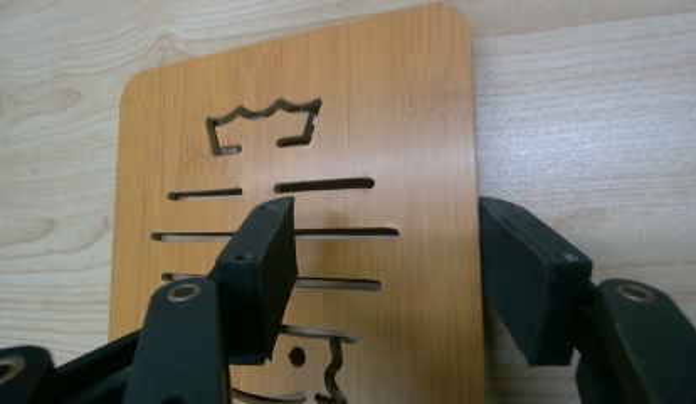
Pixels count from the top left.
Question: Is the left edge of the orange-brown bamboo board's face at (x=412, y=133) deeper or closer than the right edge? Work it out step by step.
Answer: Normal (right, down, forward): [-0.36, -0.10, -0.93]
Result: Deeper

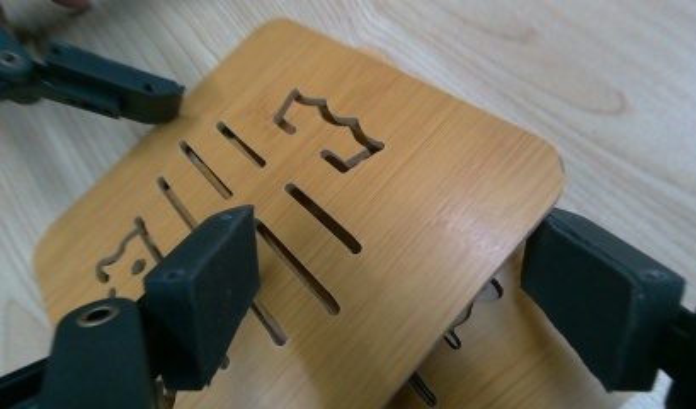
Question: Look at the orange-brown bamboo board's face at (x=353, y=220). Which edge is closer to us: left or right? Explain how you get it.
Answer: Normal (right, down, forward): [-0.31, -0.37, -0.88]
Result: Right

